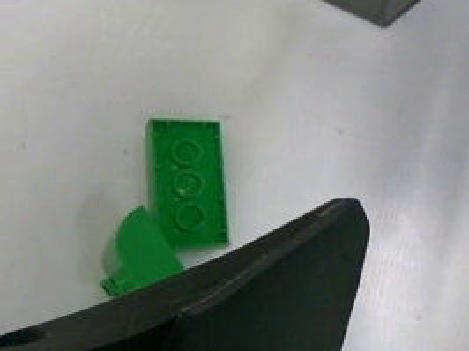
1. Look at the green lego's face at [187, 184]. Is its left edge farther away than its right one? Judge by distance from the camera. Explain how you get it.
Normal (right, down, forward): x=0.23, y=-0.27, z=-0.93
Result: No
